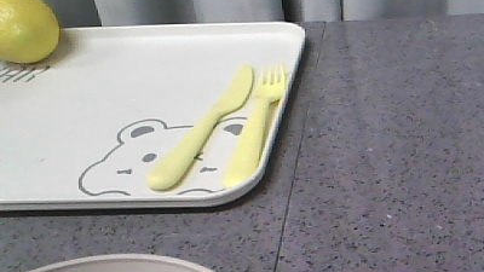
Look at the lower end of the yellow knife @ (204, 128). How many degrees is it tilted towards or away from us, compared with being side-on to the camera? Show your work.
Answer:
Ends: lower (152, 188); upper (255, 70)
Axis, upper to lower (right, down, forward): (-0.39, 0.53, -0.75)
Result: Towards by 48°.
